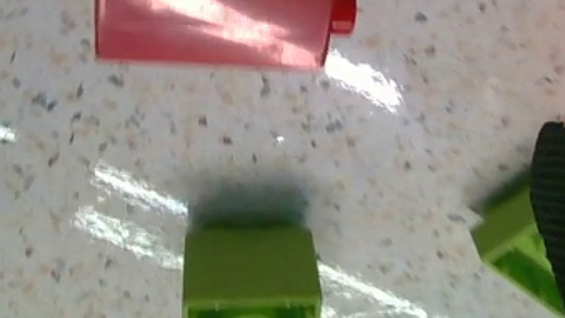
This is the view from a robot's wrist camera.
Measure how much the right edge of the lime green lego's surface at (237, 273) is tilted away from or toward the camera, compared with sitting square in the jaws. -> toward the camera by 1 degree
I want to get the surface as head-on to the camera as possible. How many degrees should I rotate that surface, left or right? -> turn it right by 2 degrees
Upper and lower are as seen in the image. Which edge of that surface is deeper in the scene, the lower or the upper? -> the upper edge
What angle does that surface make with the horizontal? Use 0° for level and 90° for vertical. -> 87 degrees
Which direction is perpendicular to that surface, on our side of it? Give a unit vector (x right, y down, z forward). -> (0.01, -0.75, -0.66)
